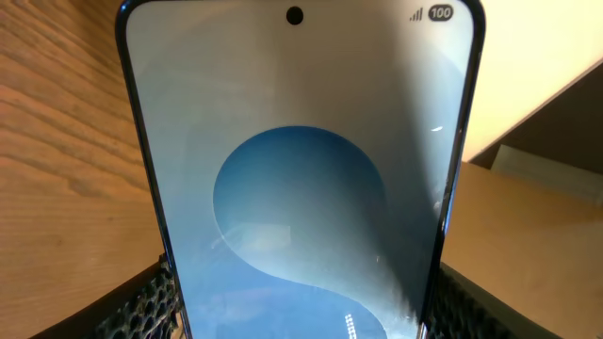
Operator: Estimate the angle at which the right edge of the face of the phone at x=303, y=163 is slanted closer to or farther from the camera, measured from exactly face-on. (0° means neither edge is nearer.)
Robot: 3° closer to the camera.
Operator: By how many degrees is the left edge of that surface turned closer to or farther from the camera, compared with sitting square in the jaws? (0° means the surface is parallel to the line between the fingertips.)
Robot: 3° farther from the camera.
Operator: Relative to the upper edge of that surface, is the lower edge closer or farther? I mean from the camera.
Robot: Farther.
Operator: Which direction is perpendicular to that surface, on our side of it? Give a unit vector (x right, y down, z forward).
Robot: (-0.06, 0.39, -0.92)
